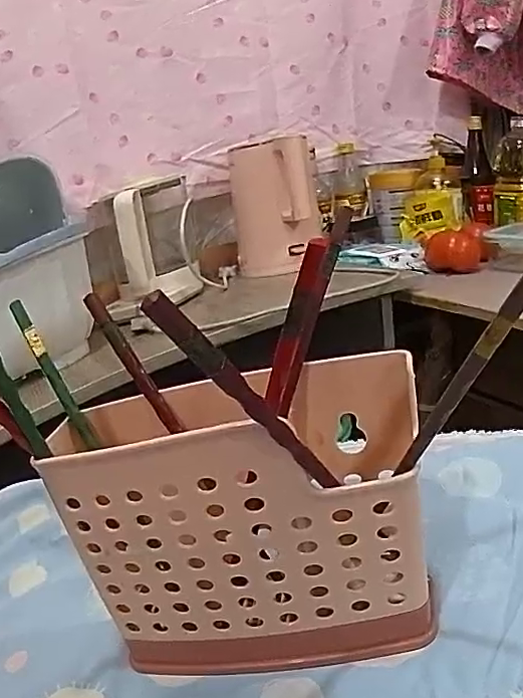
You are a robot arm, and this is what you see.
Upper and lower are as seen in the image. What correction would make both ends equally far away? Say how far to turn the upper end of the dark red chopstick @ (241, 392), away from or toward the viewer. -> Turn it 40 degrees away from the viewer.
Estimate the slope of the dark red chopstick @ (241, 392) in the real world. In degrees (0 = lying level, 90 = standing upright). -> 60 degrees.
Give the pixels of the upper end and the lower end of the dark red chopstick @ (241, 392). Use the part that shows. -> (147, 297) and (335, 489)
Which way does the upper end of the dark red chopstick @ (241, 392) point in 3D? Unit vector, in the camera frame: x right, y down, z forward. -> (-0.52, -0.62, -0.59)
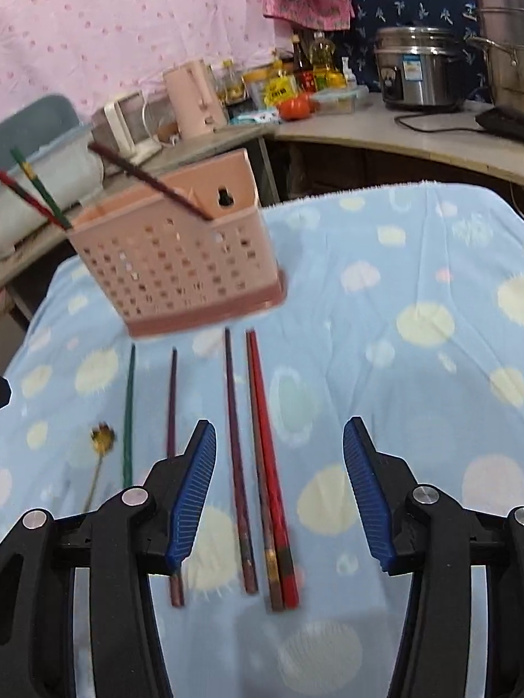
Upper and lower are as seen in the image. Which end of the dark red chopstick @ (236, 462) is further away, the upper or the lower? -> Upper.
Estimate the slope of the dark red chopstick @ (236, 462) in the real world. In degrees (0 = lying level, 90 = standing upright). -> 1 degree.
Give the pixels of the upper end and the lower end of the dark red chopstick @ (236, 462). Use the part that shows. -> (226, 327) and (252, 594)
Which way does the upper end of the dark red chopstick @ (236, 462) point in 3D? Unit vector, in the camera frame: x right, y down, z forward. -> (-0.11, -0.70, 0.70)
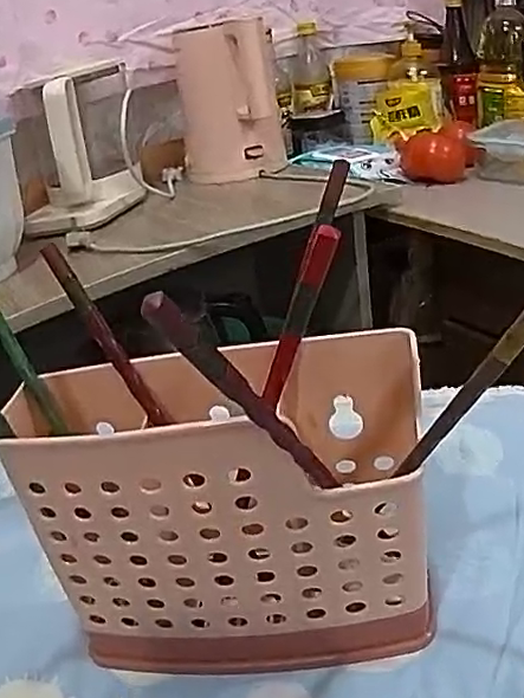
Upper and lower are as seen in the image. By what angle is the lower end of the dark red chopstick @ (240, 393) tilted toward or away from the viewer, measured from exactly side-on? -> 49 degrees away.
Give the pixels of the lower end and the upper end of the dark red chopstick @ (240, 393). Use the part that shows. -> (336, 490) and (145, 298)
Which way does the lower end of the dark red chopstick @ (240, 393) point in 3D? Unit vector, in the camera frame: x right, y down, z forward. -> (0.46, 0.54, 0.71)
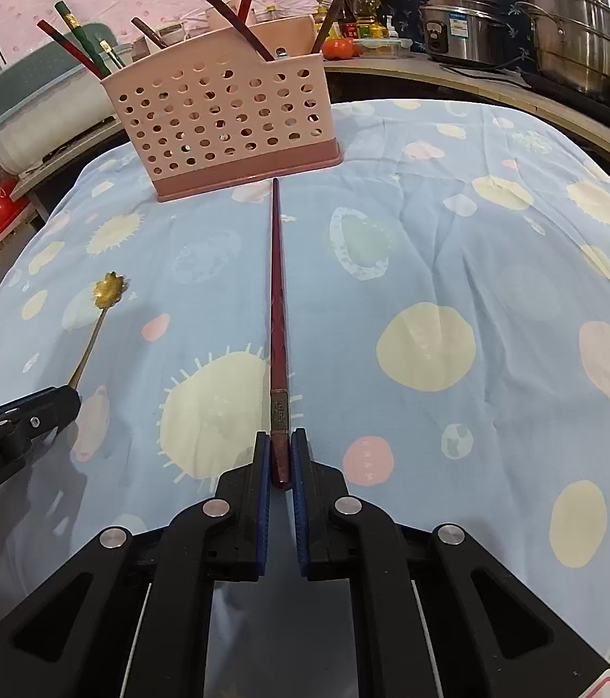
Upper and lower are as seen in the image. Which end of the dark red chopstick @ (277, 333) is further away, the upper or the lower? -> Upper.
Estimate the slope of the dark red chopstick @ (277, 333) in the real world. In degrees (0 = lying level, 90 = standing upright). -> 1 degree.
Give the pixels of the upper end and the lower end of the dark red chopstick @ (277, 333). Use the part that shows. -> (275, 178) and (281, 488)
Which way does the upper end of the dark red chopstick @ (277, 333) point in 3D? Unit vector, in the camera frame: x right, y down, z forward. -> (-0.06, -0.80, 0.59)
